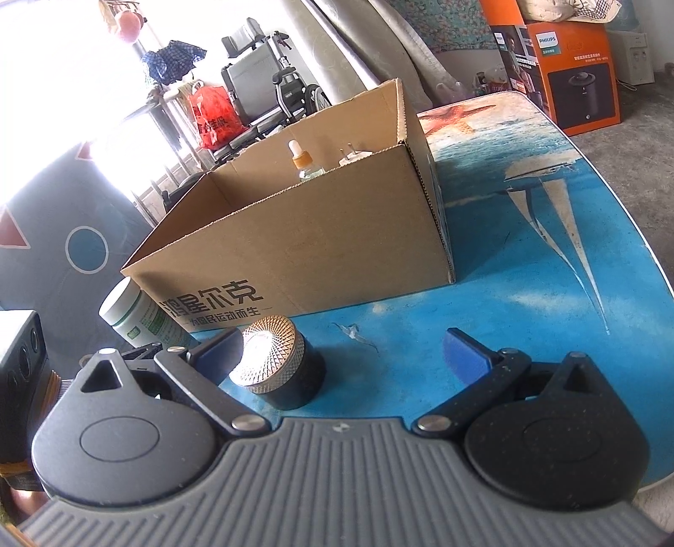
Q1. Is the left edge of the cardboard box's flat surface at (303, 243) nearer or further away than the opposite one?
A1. further away

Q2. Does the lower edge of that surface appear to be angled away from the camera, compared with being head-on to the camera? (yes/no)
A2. yes

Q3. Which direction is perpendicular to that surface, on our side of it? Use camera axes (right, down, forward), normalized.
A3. x=-0.15, y=0.72, z=-0.68

